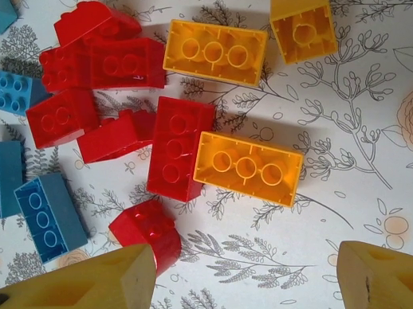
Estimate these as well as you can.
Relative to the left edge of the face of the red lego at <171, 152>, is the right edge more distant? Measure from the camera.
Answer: Nope
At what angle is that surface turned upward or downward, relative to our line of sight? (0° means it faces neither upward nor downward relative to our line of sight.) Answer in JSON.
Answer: {"direction": "down", "degrees": 5}
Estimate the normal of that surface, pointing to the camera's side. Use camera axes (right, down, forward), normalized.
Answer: (-0.38, 0.09, -0.92)
